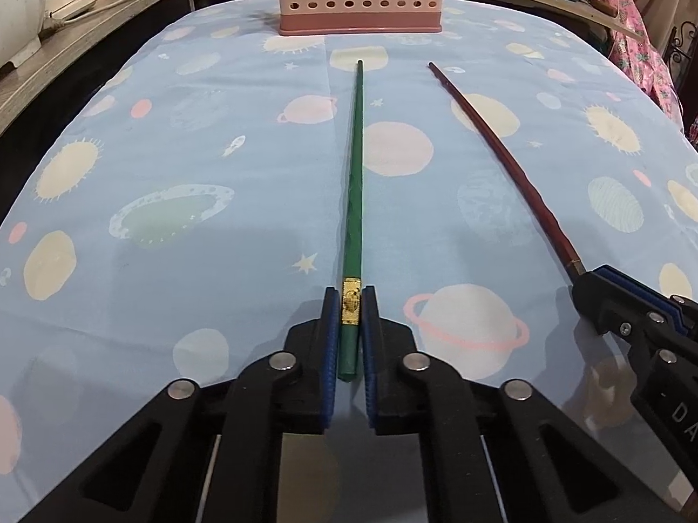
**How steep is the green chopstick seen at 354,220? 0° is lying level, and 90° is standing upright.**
2 degrees

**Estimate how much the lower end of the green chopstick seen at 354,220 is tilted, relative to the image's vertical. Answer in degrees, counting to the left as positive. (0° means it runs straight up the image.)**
2

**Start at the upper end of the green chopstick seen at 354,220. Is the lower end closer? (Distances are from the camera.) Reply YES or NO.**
YES

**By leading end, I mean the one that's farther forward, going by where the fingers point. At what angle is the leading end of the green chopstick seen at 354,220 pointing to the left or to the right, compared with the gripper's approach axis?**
Right by 3 degrees

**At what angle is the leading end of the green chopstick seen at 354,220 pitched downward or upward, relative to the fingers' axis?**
Up by 33 degrees

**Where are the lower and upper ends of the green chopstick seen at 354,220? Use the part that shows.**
347,381 and 359,60

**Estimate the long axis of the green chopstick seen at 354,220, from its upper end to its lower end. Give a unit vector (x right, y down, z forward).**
(-0.04, 0.84, -0.54)

